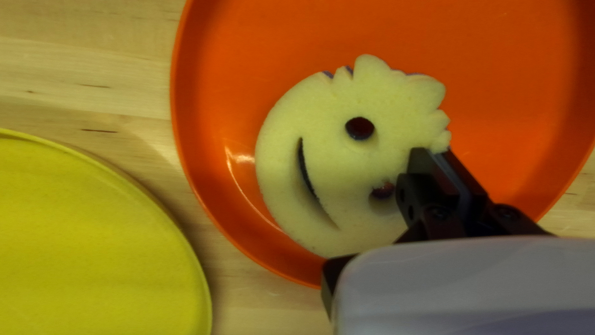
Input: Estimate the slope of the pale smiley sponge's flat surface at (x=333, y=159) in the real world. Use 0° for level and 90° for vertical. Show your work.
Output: Normal (right, down, forward): x=-0.27, y=0.31, z=-0.91
Up: x=0.06, y=0.32, z=-0.95
Result: 19 deg
